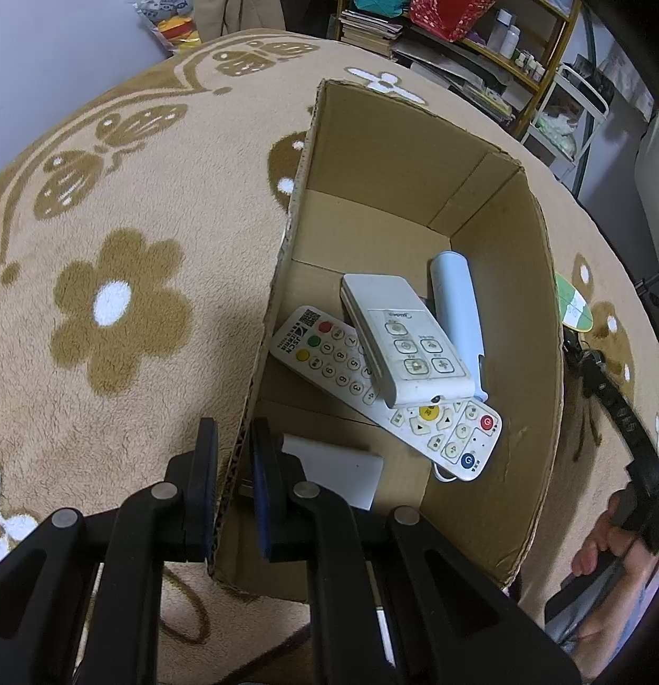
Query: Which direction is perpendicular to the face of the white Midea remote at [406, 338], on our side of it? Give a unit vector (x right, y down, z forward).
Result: (0.12, -0.74, -0.66)
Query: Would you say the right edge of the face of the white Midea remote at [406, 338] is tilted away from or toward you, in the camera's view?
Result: Away from me
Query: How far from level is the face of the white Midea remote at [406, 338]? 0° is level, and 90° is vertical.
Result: 32 degrees
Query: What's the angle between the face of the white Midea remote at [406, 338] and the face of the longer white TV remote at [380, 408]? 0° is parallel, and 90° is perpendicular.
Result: 21 degrees
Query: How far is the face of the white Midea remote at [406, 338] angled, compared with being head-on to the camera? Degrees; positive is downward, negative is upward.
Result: -51
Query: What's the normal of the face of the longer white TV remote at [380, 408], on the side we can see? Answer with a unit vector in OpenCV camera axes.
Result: (-0.10, -0.51, -0.85)
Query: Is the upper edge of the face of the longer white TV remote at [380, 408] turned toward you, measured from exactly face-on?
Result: No
